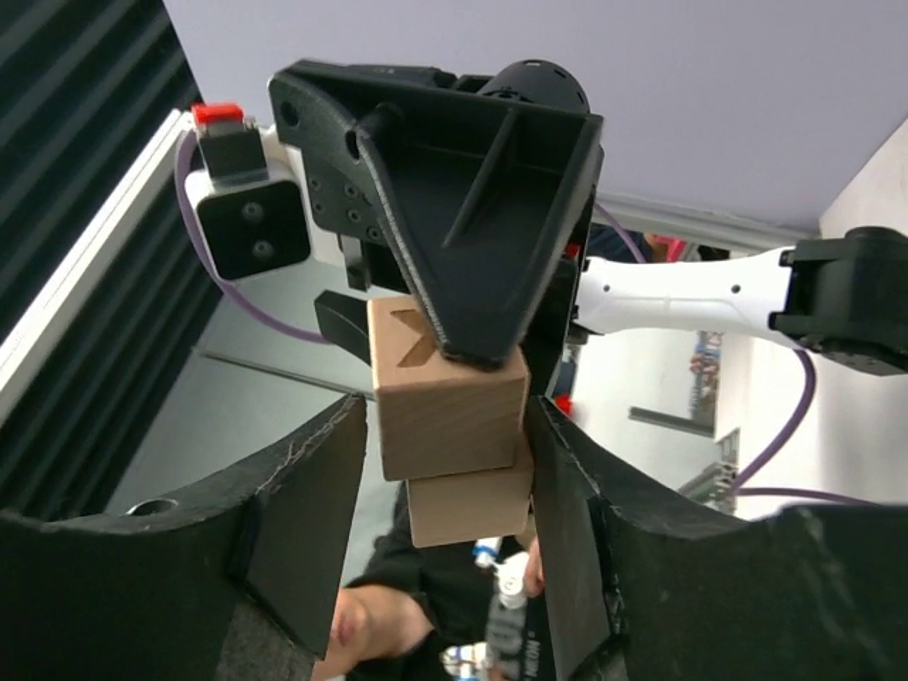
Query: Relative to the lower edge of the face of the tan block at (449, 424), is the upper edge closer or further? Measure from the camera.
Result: closer
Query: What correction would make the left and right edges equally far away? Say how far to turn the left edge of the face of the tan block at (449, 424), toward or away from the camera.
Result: turn it 7 deg away from the camera
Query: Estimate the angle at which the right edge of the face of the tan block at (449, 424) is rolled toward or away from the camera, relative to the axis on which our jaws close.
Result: 7 deg away
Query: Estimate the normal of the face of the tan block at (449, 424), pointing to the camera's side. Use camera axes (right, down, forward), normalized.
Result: x=0.09, y=0.63, z=-0.77
